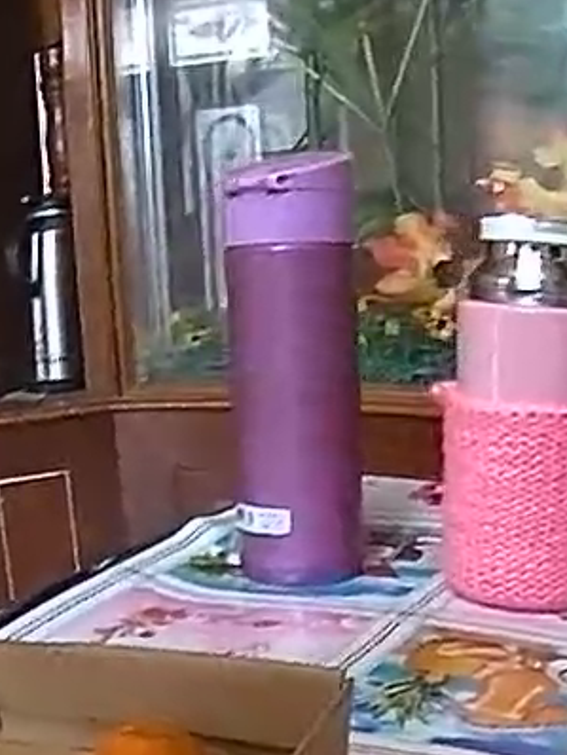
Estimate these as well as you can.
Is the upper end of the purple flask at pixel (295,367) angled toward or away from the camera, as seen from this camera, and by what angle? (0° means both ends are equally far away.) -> Toward by 5 degrees
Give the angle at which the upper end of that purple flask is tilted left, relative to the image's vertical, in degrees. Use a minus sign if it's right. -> 2
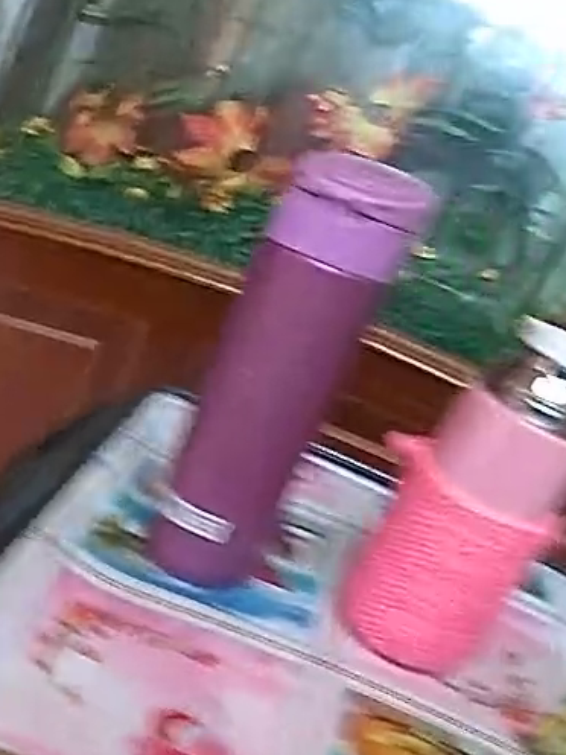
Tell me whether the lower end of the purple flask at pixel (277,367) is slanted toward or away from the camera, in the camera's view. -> Away
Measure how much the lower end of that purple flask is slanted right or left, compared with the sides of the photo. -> Left by 22 degrees
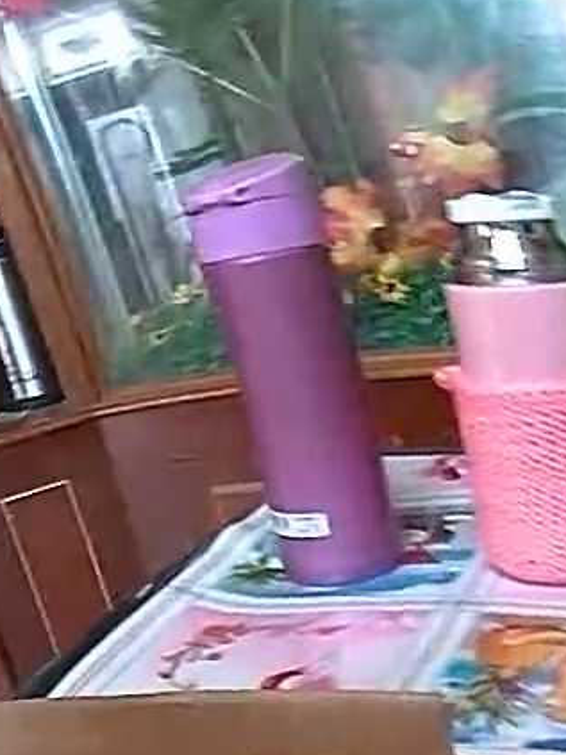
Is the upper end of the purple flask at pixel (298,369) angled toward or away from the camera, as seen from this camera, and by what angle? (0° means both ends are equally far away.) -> Toward by 7 degrees
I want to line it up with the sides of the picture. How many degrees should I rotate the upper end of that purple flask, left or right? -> Turn it right by 15 degrees
